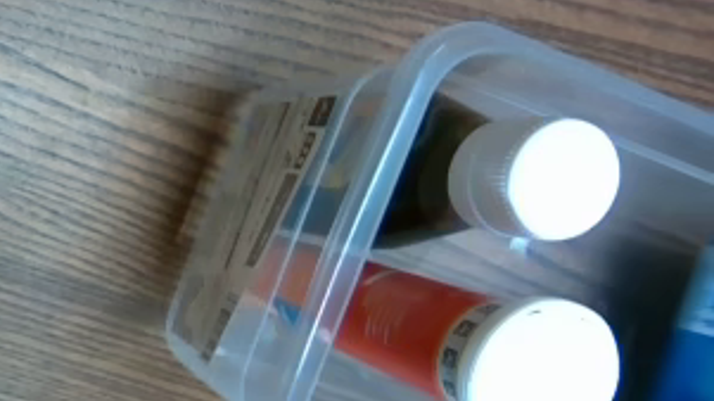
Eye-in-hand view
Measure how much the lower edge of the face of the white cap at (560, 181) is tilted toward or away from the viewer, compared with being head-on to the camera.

3° away from the viewer.

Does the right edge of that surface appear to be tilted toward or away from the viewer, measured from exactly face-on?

Away from the viewer.

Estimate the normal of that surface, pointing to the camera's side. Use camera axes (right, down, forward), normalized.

x=0.54, y=0.05, z=-0.84

